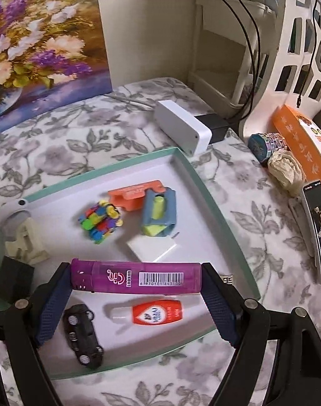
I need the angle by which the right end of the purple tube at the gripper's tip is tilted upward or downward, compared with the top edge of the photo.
3° downward.
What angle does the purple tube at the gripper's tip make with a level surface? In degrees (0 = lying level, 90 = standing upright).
2°.
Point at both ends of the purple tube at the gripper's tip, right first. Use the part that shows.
[201, 280] and [70, 272]
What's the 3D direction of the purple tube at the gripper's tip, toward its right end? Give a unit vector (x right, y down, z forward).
x=0.99, y=0.06, z=0.12
